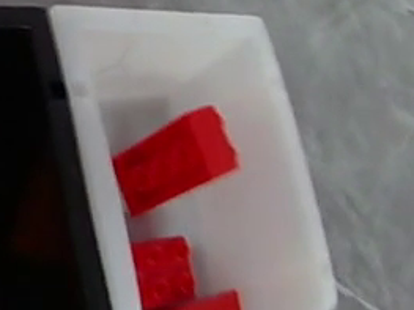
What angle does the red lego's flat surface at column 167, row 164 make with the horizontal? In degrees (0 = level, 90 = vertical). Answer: 89 degrees
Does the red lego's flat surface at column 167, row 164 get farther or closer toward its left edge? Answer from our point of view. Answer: Farther
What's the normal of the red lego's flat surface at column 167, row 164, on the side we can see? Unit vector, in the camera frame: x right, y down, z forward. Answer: (-0.68, 0.24, -0.70)
